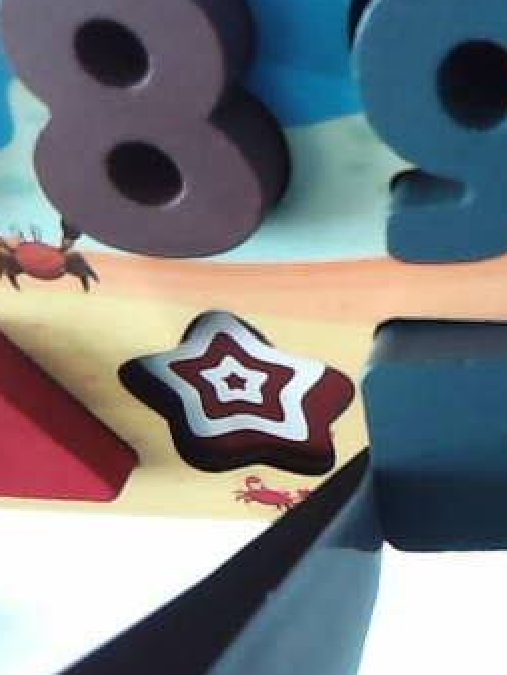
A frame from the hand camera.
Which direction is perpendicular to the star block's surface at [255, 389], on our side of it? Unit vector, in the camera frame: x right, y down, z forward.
(-0.30, 0.62, -0.72)
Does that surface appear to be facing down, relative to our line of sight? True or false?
true
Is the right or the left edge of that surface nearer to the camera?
right
